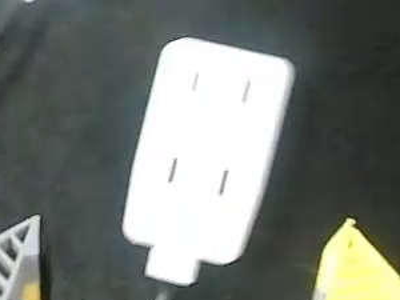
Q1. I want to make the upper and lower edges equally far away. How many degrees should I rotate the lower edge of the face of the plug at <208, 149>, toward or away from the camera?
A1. Turn it away from the camera by 4°.

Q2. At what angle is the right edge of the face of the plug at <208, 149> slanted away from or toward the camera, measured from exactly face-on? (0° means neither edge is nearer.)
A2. Away by 3°.

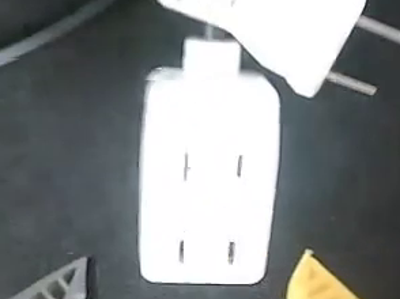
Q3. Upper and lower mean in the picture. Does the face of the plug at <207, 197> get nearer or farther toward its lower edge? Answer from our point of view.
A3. Farther.

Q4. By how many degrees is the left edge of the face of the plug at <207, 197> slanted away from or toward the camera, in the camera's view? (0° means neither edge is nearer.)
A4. Toward by 7°.

